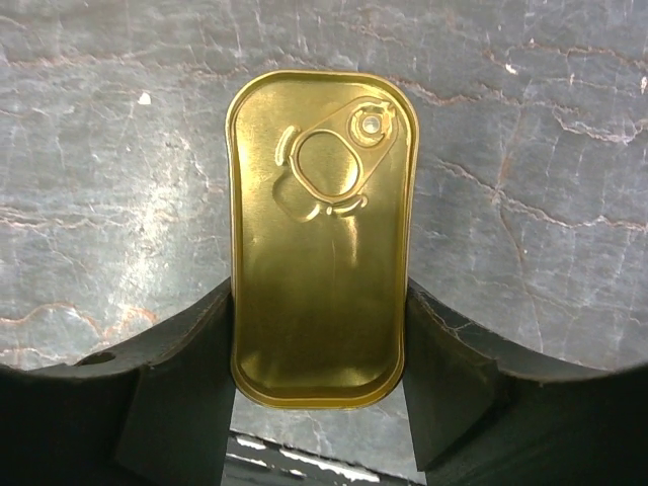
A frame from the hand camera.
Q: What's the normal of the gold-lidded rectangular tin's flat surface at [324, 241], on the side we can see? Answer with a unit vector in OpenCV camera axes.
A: (0.03, 0.06, -1.00)
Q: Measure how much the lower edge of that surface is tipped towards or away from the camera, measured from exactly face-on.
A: 3° away
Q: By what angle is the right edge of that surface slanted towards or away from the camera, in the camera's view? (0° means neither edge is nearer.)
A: 2° away
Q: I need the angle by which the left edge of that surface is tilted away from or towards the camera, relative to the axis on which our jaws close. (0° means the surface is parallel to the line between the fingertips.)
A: 1° towards
